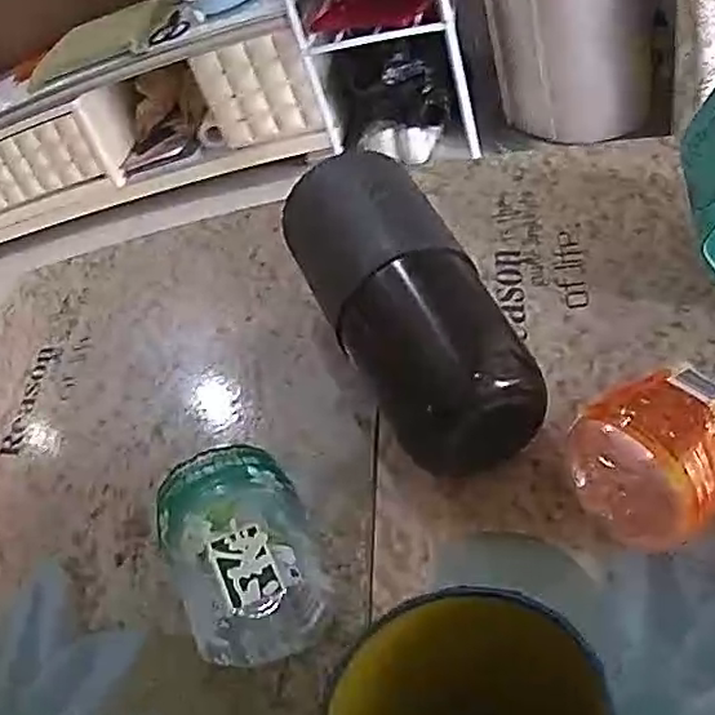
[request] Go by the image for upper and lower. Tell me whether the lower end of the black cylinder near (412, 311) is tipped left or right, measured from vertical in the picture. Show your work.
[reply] Ends: lower (498, 464); upper (327, 158)
Result: Right.
